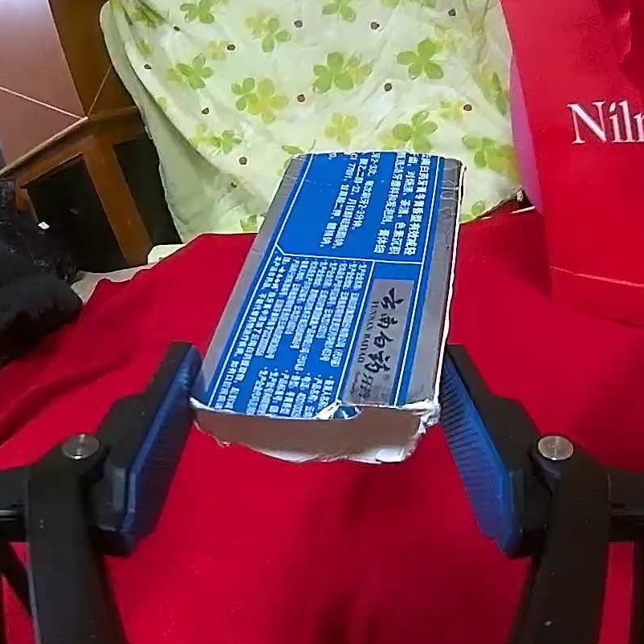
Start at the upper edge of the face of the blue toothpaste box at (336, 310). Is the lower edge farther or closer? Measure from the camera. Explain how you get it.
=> Normal (right, down, forward): [-0.12, -0.52, -0.85]
Result: closer
